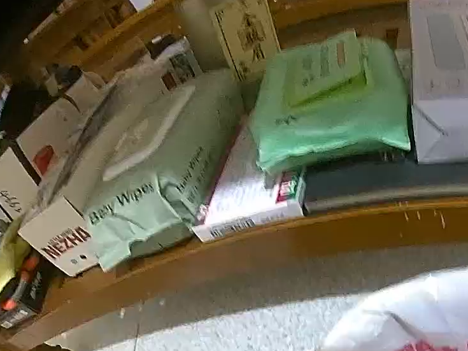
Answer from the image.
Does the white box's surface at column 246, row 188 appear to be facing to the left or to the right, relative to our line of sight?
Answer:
to the left
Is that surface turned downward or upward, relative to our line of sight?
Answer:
upward
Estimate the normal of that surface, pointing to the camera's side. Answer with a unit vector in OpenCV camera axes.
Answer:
(-0.47, -0.68, -0.57)
